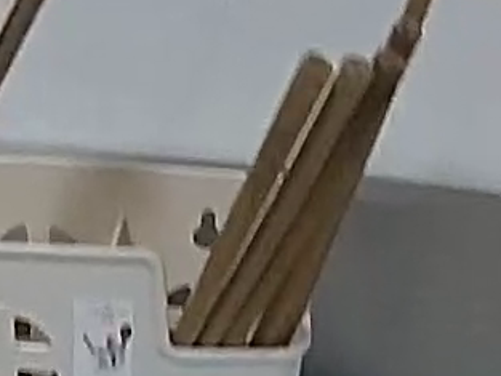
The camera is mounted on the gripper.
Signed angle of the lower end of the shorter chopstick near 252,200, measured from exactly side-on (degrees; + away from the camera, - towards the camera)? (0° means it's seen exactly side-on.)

47

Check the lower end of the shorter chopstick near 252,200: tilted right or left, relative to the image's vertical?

Left.

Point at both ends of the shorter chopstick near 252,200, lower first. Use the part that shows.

181,346 and 322,54

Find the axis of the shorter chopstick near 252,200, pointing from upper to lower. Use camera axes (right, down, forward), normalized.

(-0.30, 0.64, 0.70)

